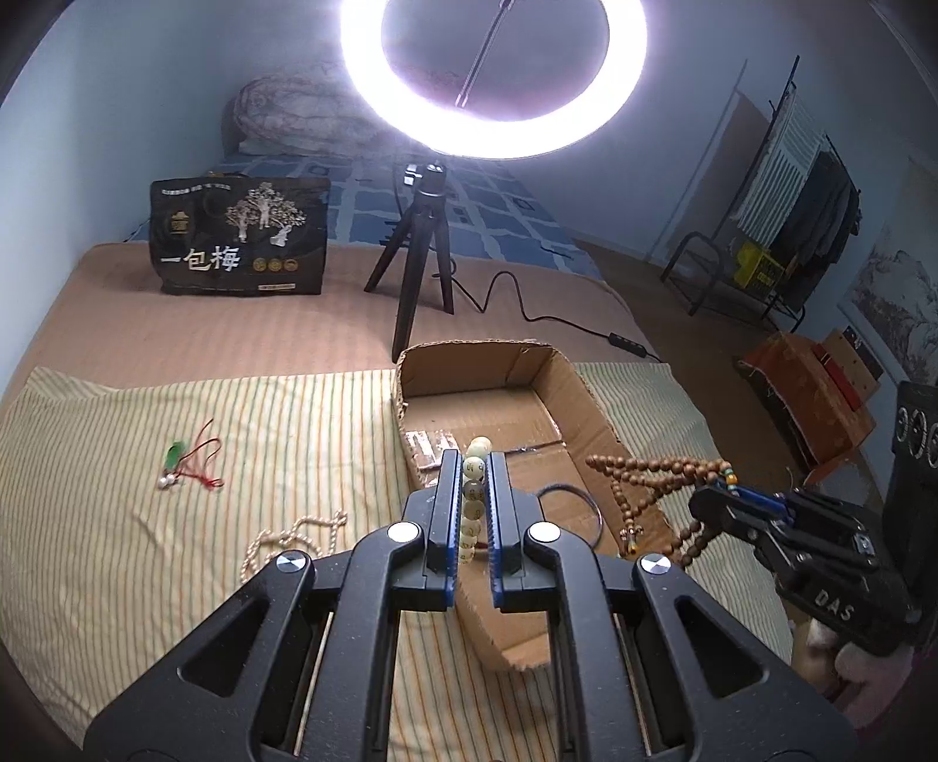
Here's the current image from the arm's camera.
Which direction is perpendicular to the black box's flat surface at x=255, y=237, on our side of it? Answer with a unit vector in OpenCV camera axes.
x=0.28, y=0.60, z=-0.75
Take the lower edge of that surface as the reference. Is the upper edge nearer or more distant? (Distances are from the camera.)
Nearer.
